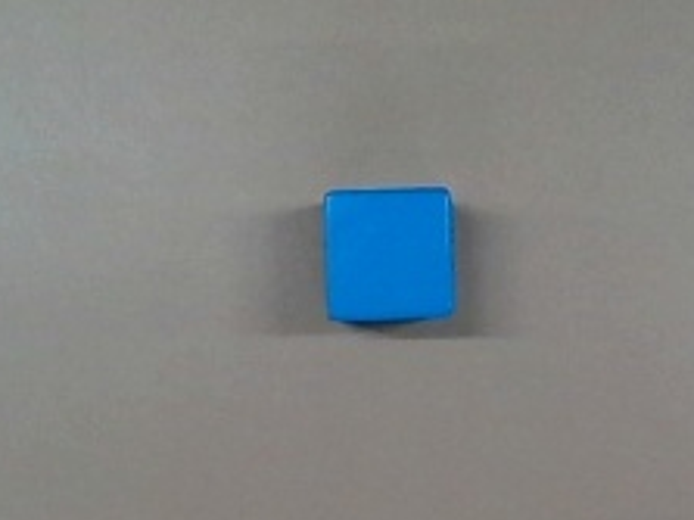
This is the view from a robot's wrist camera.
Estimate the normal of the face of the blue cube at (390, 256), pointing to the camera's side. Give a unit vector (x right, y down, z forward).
(-0.06, -0.07, -1.00)
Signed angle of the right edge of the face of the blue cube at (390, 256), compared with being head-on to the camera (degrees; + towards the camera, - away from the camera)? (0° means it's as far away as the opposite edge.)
1
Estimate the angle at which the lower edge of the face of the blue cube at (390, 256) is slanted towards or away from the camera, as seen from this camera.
towards by 4 degrees
